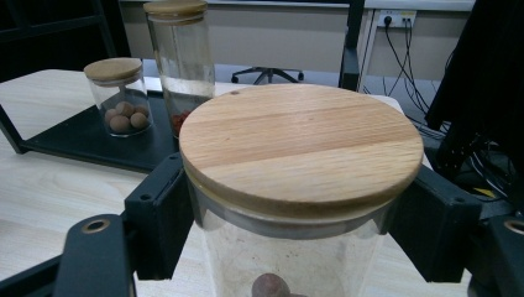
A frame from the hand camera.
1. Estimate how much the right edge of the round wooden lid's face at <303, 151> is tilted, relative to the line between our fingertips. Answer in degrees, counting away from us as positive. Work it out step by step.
Normal (right, down, forward): (0.00, -0.82, -0.57)
Line between the fingertips: (1.00, 0.01, 0.01)
Result: -1
